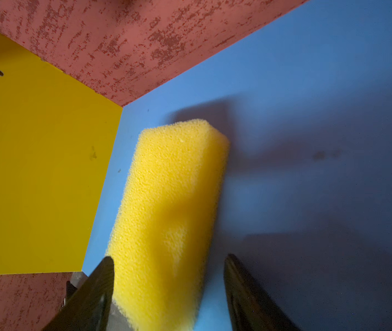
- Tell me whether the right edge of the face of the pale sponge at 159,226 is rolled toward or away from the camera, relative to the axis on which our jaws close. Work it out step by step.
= Normal (right, down, forward): (-0.58, -0.31, -0.76)
Line between the fingertips: (0.99, -0.01, 0.17)
Result: toward the camera
